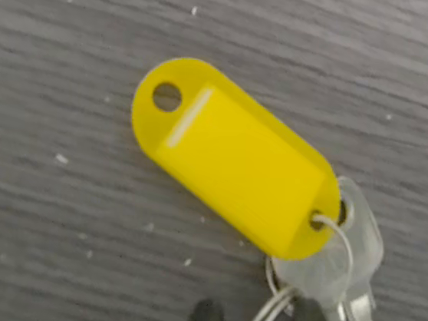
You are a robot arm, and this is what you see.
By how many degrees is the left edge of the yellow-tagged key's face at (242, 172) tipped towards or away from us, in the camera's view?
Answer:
Towards us by 6°.
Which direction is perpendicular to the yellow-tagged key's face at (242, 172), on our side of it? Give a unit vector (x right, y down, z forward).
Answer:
x=0.06, y=0.00, z=-1.00
